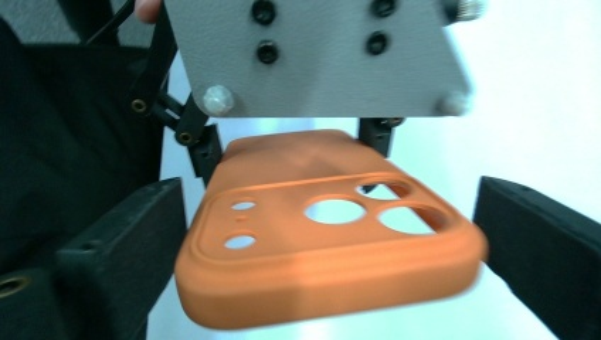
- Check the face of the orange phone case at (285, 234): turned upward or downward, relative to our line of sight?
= Up.
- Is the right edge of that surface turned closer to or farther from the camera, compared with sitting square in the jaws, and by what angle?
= 4° closer.
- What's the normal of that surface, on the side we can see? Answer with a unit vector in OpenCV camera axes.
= (-0.06, -0.93, -0.35)
